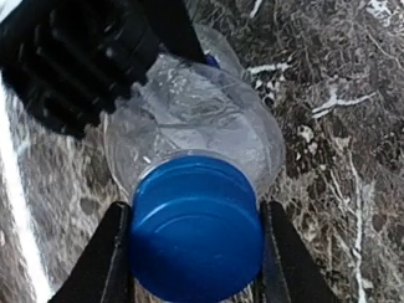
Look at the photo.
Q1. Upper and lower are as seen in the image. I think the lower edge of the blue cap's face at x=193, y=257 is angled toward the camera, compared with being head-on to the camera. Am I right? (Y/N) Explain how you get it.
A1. Normal (right, down, forward): x=0.07, y=0.38, z=-0.92
Result: N

